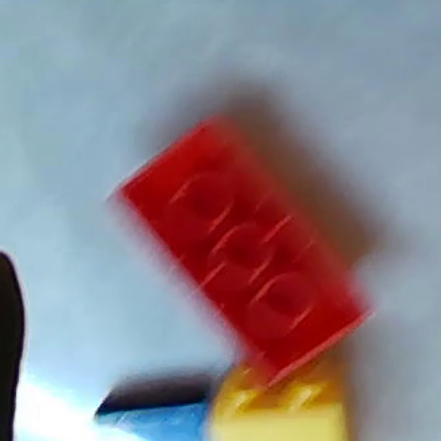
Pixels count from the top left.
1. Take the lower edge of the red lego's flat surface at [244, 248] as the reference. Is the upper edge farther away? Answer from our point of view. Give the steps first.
Normal (right, down, forward): (-0.14, 0.17, -0.98)
Result: no
